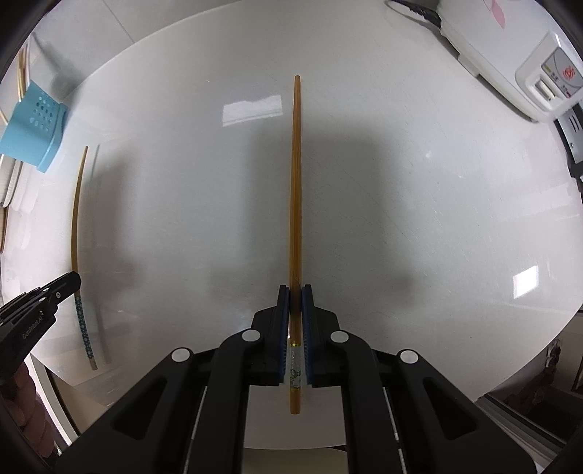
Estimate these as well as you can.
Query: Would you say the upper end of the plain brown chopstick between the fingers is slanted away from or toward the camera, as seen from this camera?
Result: Away
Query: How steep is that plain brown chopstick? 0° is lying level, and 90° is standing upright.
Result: 6°
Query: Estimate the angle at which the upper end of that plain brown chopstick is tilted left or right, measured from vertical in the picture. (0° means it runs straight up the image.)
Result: 0°
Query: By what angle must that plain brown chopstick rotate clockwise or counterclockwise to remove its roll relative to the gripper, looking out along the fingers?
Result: 0°
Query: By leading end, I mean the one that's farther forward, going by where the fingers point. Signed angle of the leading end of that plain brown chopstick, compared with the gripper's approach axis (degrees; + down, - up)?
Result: -63
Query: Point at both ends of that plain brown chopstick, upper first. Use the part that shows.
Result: (297, 75) and (295, 414)
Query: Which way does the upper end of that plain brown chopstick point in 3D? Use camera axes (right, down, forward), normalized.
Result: [0.01, -0.98, 0.22]
